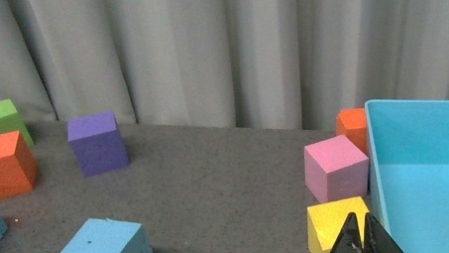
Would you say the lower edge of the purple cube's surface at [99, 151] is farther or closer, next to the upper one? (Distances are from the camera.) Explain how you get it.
Normal (right, down, forward): [0.35, 0.48, -0.80]
Result: Farther
